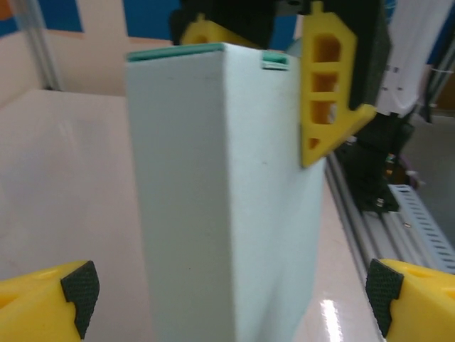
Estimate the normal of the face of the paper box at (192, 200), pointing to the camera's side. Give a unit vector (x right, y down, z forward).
(-0.40, 0.26, -0.88)

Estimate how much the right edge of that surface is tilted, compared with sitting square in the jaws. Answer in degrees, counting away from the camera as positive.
-23

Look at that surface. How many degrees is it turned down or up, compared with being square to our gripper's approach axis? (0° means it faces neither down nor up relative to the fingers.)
10° up

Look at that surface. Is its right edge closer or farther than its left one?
Closer

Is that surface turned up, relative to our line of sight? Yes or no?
No

